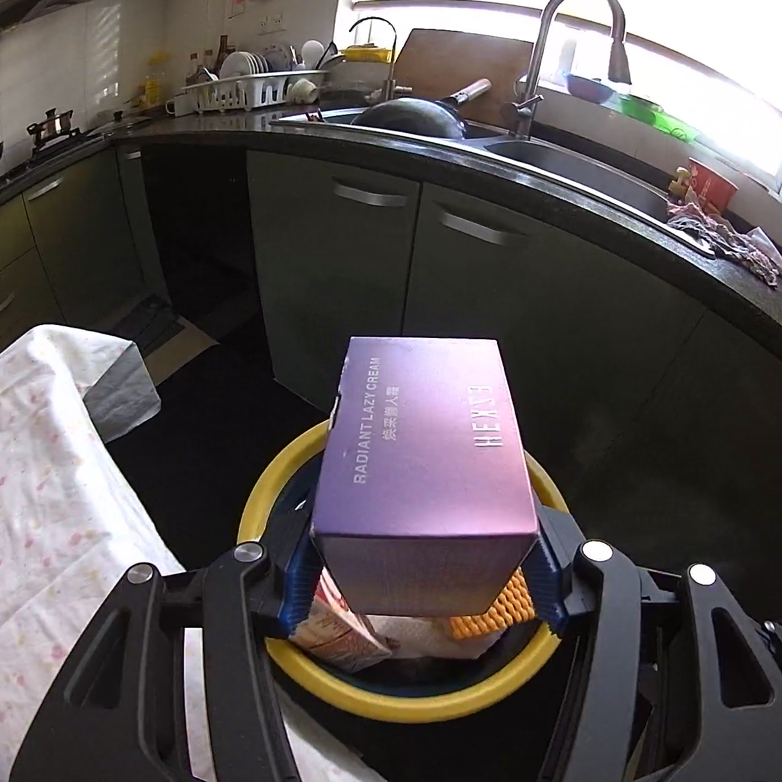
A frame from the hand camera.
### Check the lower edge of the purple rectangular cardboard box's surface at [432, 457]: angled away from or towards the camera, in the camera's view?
towards the camera

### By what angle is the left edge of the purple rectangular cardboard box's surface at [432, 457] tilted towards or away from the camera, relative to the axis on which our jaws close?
1 degree towards the camera

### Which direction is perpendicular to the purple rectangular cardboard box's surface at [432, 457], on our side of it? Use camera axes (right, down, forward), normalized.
x=-0.02, y=-0.71, z=-0.70

